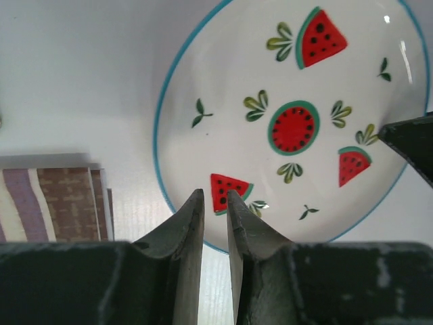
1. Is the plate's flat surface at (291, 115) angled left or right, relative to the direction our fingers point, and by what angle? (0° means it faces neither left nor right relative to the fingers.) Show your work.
Normal (right, down, forward): [0.20, 0.40, -0.89]
Fingers: [0.00, -0.77, 0.64]
Result: 13° right
